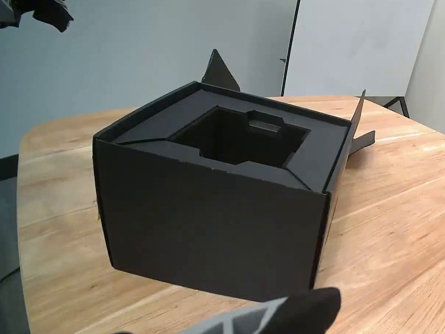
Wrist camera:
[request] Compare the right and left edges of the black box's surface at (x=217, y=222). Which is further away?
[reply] the left edge
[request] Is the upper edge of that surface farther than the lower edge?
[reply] no
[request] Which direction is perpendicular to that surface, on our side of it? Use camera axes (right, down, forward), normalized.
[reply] x=-0.38, y=0.44, z=-0.82
